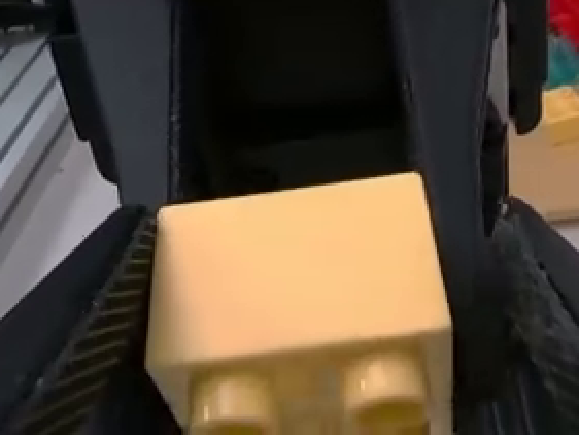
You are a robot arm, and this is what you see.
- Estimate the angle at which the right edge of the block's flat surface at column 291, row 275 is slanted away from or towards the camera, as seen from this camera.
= 5° towards
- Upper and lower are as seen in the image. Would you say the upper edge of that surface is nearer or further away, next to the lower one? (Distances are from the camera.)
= further away
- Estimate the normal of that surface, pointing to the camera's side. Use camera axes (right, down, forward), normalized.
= x=-0.08, y=-0.47, z=-0.88
